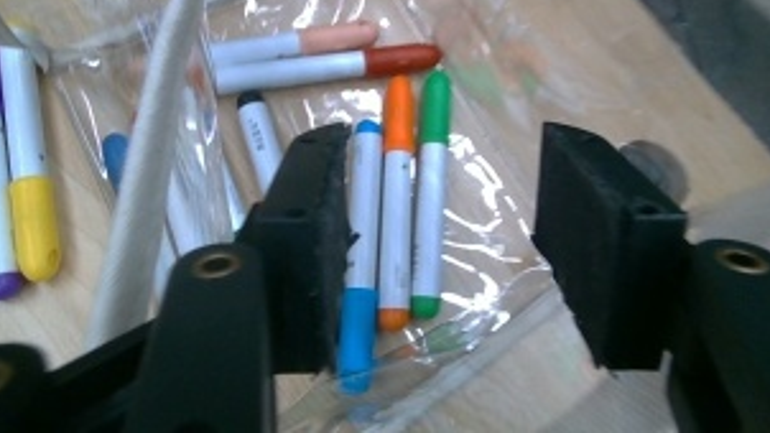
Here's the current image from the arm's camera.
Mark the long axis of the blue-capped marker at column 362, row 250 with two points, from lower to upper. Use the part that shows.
column 355, row 393 and column 369, row 120
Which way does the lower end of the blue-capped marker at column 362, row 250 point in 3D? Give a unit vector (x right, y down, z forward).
x=-0.03, y=0.96, z=-0.27
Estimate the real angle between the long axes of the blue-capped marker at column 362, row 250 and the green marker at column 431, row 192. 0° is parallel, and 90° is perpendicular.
3°
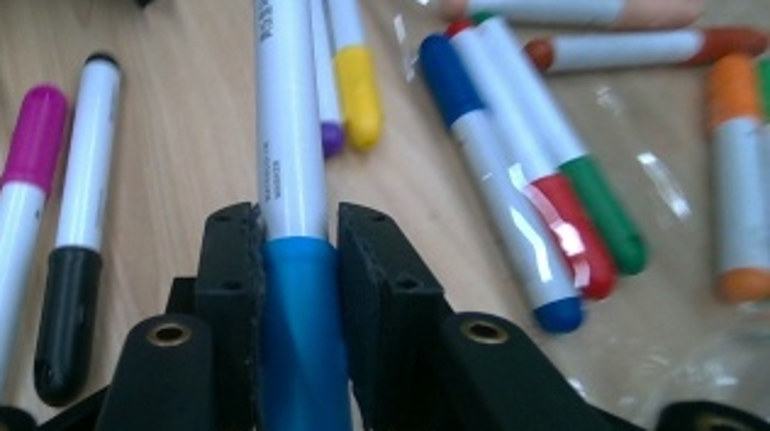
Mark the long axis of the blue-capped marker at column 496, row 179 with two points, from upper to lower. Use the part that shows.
column 426, row 38 and column 570, row 330
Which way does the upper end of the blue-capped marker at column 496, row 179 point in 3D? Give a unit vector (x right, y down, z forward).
x=-0.31, y=-0.87, z=0.38
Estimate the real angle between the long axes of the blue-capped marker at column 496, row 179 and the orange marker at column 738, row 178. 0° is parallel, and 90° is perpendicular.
34°
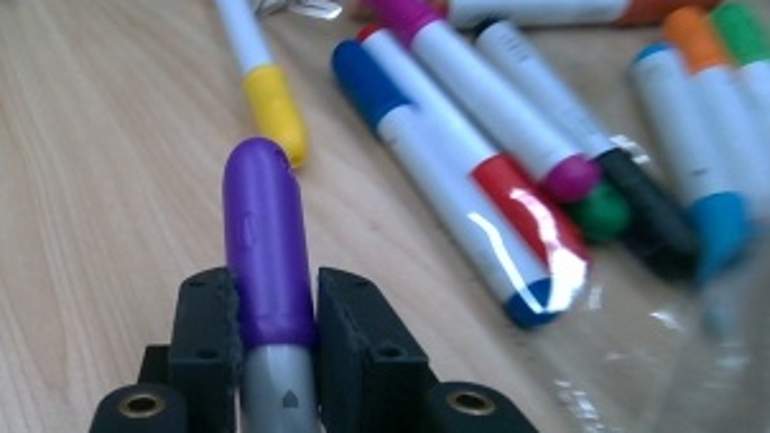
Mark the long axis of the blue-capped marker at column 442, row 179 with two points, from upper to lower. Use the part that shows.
column 337, row 47 and column 551, row 319
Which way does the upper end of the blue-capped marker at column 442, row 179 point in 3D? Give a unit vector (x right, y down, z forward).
x=-0.48, y=-0.72, z=0.50
